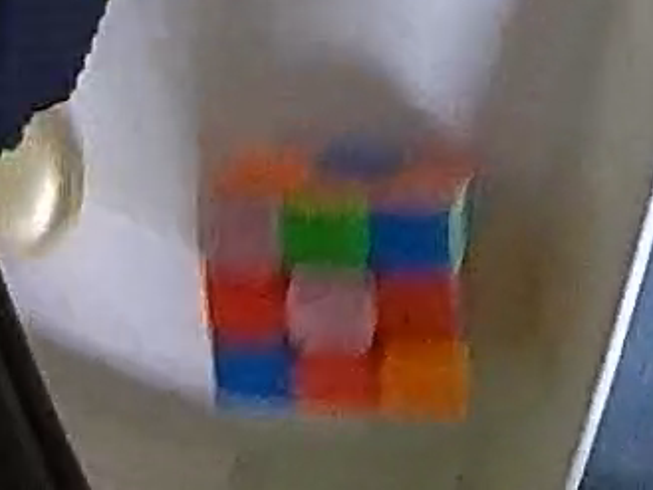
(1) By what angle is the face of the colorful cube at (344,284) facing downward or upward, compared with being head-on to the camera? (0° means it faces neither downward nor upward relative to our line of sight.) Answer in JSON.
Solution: {"direction": "down", "degrees": 18}
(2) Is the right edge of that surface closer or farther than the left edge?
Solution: Closer.
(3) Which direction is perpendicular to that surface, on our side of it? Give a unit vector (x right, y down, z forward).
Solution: [-0.17, 0.27, -0.95]
